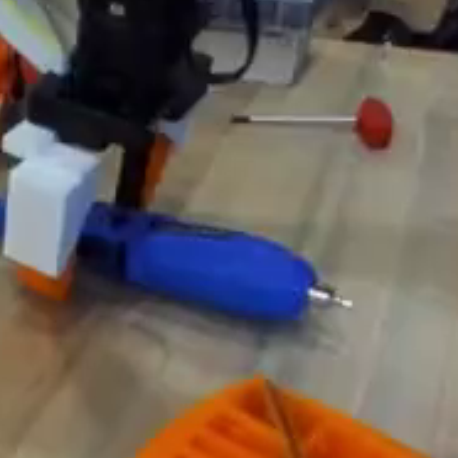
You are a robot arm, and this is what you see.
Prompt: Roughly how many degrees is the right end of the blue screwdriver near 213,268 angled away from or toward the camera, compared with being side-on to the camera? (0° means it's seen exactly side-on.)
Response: 15 degrees toward.

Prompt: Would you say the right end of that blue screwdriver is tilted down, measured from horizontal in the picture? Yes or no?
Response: Yes.

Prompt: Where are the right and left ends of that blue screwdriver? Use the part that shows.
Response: 350,307 and 81,231

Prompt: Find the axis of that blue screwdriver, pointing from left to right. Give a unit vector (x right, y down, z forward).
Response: [0.93, 0.26, -0.26]

